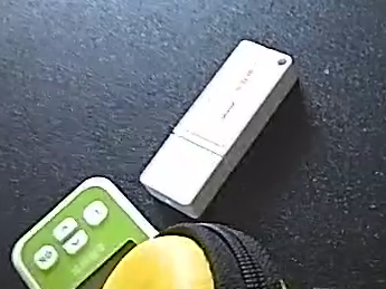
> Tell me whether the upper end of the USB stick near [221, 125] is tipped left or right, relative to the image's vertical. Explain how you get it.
Ends: upper [277, 46]; lower [165, 205]
Result: Right
